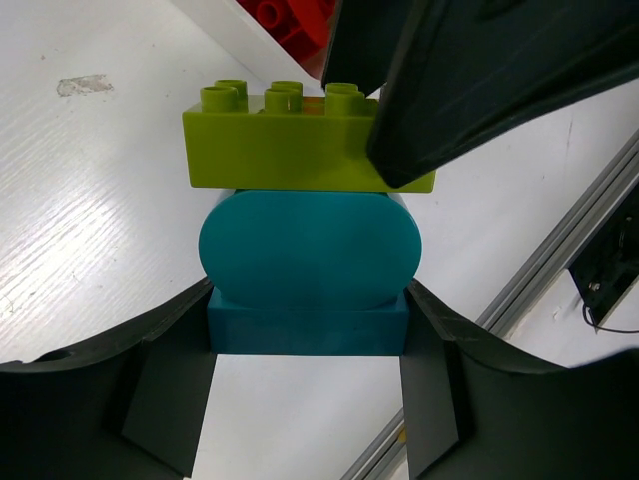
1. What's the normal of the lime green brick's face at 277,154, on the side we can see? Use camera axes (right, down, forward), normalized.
x=-0.01, y=0.43, z=-0.90
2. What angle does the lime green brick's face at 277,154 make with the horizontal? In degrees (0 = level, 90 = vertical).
27 deg
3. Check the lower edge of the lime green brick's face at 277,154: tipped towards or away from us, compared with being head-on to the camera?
away
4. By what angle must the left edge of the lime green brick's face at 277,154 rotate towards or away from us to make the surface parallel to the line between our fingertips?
0 deg
